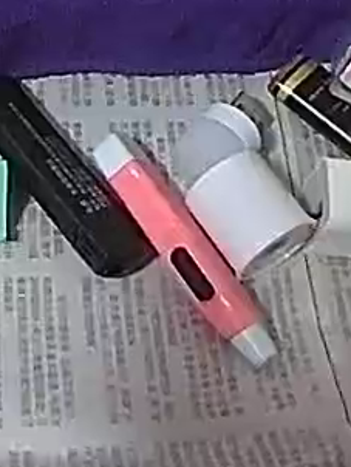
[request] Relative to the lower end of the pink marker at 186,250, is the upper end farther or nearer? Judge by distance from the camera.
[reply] Farther.
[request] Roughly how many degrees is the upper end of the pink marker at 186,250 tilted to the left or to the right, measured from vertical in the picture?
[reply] 37 degrees to the left.
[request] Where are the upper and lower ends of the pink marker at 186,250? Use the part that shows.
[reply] 104,138 and 270,361
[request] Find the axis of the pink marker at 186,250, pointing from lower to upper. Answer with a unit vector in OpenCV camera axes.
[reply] (-0.57, -0.79, 0.23)
